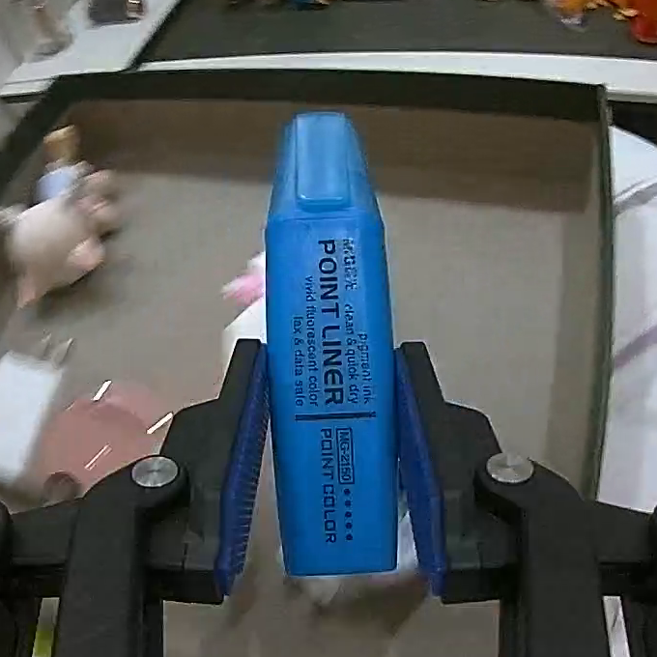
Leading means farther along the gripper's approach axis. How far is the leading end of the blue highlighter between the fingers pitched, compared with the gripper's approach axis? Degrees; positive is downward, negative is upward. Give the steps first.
Ends: upper (314, 112); lower (348, 574)
Axis, lower to upper (right, down, forward): [-0.07, -0.96, 0.28]
Fingers: [-0.01, -0.44, 0.90]
Result: -47

